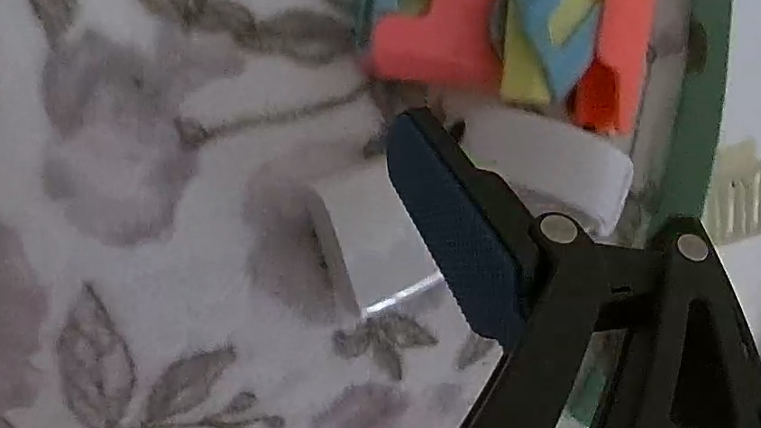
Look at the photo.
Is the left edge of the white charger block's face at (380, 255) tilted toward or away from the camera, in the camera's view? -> Toward
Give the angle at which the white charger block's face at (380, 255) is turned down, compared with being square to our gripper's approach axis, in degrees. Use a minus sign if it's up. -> -32
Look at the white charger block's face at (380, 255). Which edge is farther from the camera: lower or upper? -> Lower
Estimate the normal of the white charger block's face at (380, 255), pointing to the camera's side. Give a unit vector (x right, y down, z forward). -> [0.37, 0.17, -0.91]
